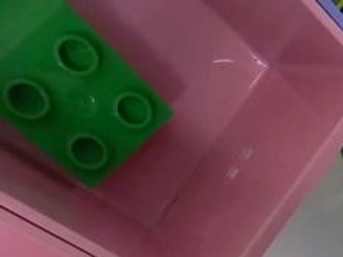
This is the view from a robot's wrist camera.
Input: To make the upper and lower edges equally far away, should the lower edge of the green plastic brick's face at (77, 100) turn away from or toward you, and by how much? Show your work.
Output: Normal (right, down, forward): (0.16, 0.06, -0.99)
Result: turn it toward me by 2°
